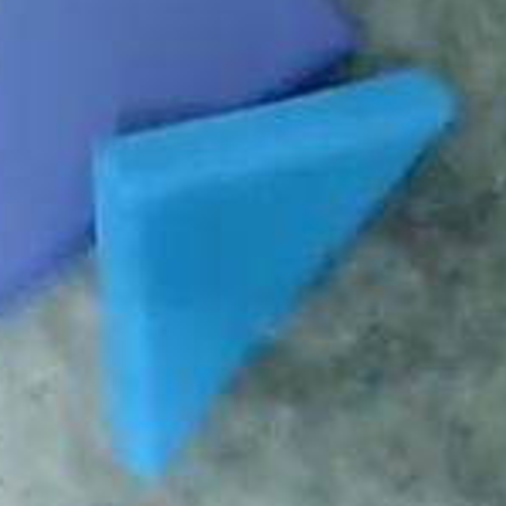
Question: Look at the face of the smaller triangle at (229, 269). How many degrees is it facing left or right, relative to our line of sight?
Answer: right by 28 deg

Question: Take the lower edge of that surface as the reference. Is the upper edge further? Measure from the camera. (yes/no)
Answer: no

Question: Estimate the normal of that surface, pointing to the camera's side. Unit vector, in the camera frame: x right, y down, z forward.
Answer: (0.42, 0.47, -0.77)

